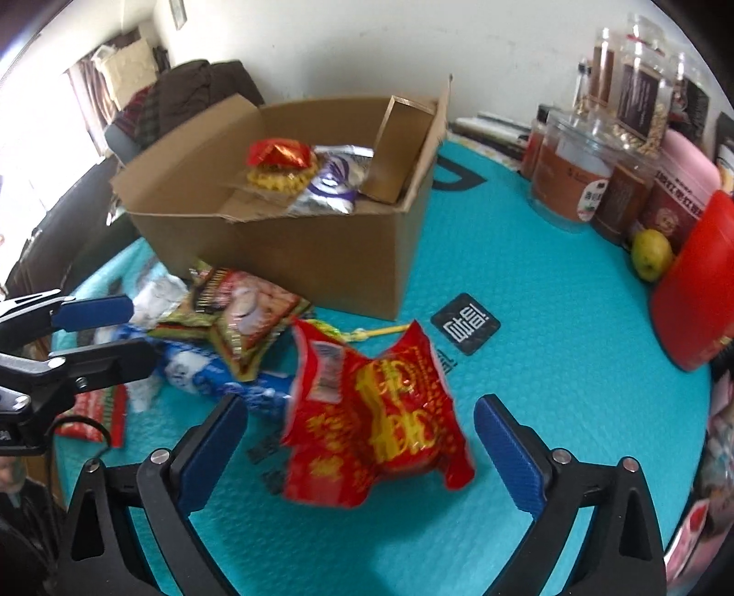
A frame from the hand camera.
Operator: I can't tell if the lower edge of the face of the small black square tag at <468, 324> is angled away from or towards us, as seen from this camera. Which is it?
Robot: Towards
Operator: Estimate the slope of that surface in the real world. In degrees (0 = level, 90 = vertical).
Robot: 1°
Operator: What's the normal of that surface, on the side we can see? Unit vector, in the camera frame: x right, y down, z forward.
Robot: x=-0.07, y=-0.59, z=-0.80
